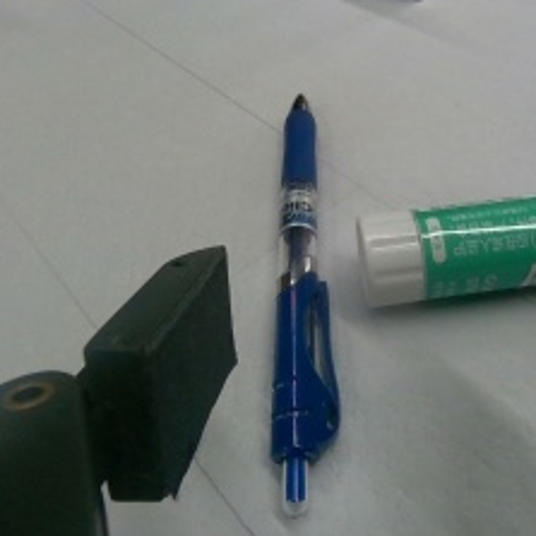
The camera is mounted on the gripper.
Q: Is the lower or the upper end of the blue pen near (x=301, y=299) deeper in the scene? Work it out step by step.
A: Ends: lower (x=305, y=514); upper (x=297, y=97)
Axis, upper to lower (right, down, forward): x=-0.02, y=0.81, z=-0.59
Result: Upper
